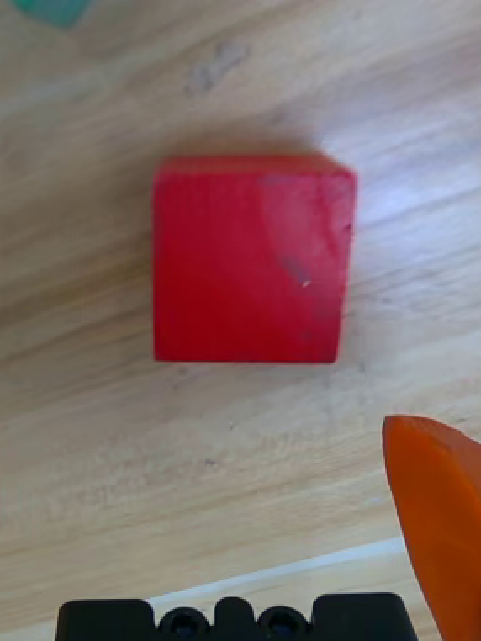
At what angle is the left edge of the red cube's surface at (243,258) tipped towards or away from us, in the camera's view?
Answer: 4° towards us
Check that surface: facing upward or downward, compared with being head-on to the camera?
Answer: downward
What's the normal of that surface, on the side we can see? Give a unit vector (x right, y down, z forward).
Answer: [0.06, 0.32, -0.94]
